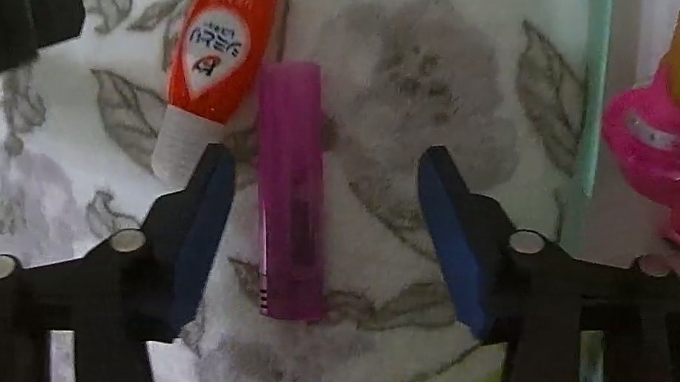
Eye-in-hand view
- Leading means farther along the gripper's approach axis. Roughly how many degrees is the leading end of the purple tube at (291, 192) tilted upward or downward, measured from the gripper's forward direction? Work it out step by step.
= Ends: upper (291, 62); lower (293, 321)
Axis, lower to upper (right, down, forward): [-0.02, -1.00, -0.03]
Fingers: [-0.04, -0.57, 0.82]
Result: 57 deg upward
